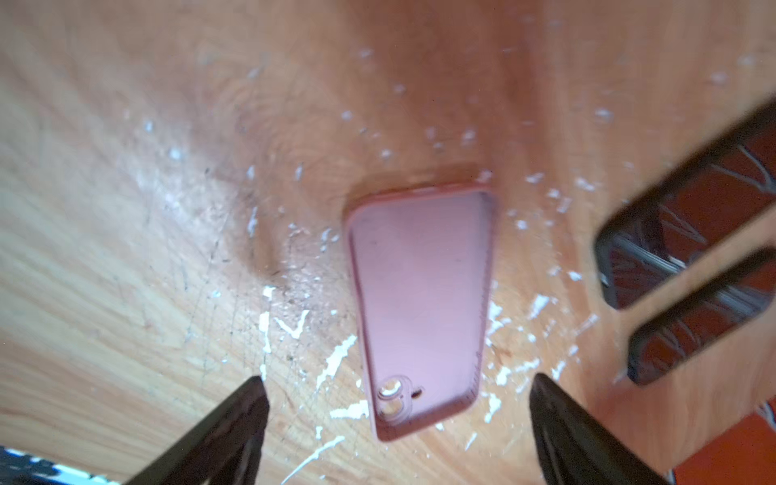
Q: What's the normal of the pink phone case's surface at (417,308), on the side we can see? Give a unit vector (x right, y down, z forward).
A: x=0.27, y=0.43, z=-0.86
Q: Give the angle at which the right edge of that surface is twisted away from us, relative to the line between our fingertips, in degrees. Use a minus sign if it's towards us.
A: 16
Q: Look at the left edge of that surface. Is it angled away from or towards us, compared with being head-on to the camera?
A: towards us
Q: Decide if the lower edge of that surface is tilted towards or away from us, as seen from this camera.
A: away from us
